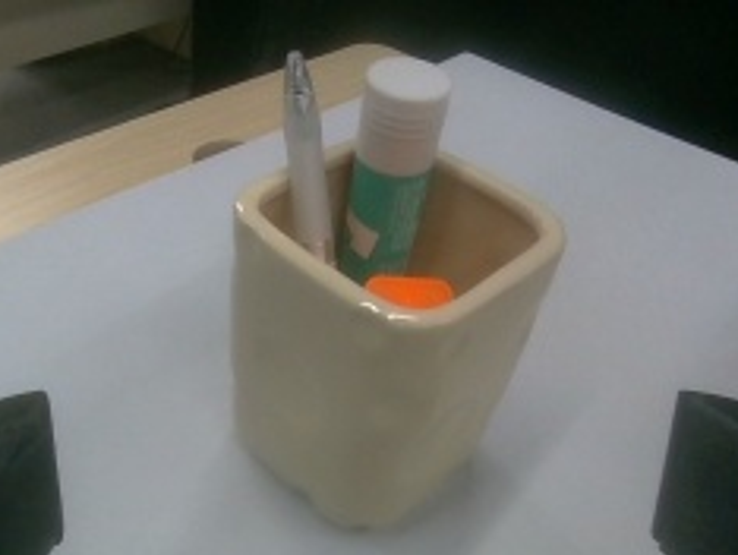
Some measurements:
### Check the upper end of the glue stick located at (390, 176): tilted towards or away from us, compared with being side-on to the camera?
Towards us.

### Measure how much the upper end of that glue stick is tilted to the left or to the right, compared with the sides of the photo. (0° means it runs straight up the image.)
To the right by 12 degrees.

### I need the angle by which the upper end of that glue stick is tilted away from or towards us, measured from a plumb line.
Towards us by 4 degrees.

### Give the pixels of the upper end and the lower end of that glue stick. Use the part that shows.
(414, 58) and (367, 284)

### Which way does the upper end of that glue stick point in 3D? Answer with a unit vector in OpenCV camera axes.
(0.15, -0.73, -0.67)

